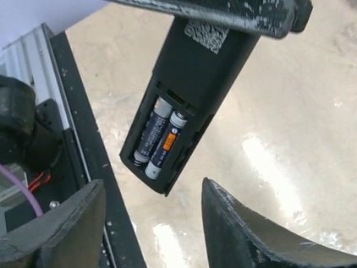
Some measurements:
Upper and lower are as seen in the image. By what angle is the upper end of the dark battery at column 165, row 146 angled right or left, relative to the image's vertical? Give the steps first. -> Ends: upper column 181, row 114; lower column 148, row 177
Result: 28 deg right.
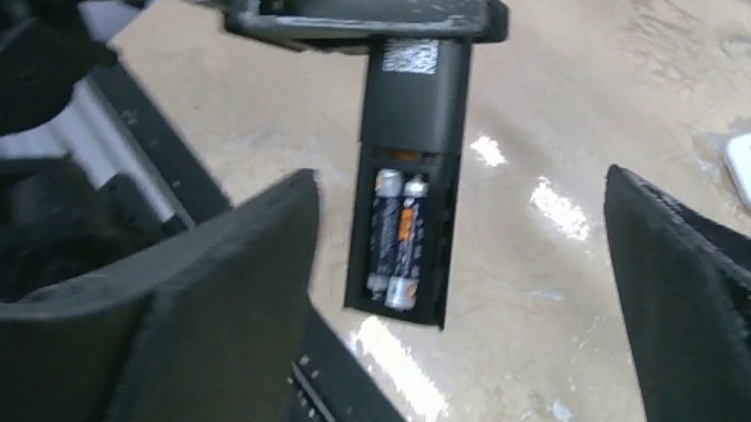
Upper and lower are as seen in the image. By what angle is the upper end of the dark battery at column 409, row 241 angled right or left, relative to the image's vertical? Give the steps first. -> Ends: upper column 418, row 176; lower column 400, row 310
Result: 8 deg right.
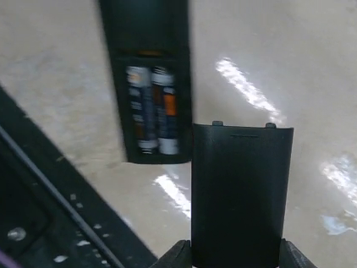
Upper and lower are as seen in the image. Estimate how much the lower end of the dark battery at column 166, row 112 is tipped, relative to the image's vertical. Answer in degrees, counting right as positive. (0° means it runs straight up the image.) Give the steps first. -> Ends: lower column 170, row 154; upper column 162, row 67
Result: 5
